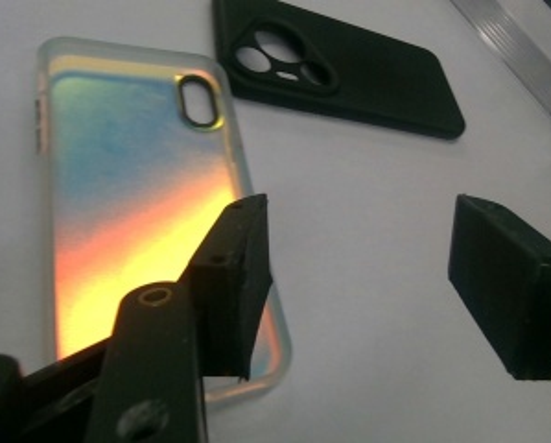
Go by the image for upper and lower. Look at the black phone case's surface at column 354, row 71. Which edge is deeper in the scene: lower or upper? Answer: the upper edge
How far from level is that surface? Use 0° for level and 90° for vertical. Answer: 0 degrees
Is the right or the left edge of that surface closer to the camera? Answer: the left edge
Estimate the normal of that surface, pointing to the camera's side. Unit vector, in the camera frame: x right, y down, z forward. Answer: [0.35, -0.45, -0.82]
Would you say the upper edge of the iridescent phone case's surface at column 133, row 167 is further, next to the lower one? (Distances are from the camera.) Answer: yes
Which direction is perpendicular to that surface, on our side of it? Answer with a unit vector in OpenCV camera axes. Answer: [0.35, -0.45, -0.82]
